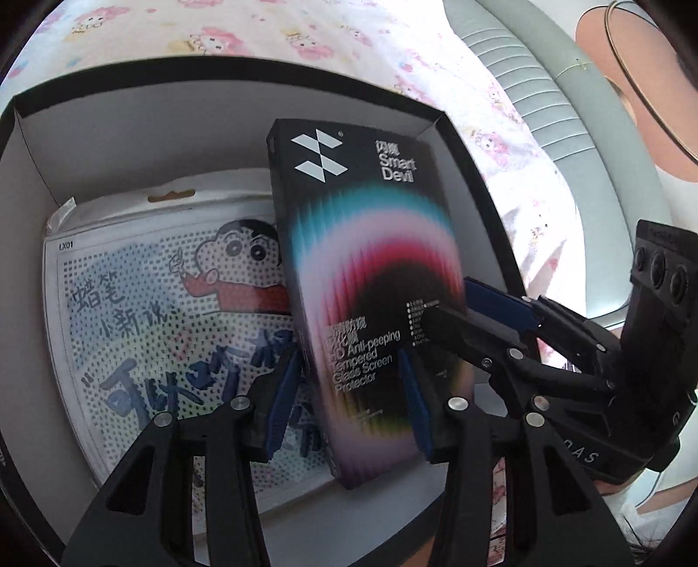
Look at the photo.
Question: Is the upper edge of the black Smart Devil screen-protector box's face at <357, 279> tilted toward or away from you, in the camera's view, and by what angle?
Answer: 5° away.

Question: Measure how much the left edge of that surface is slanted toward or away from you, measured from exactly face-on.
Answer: 27° toward.

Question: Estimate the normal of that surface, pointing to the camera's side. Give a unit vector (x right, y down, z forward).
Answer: [0.43, -0.07, -0.90]

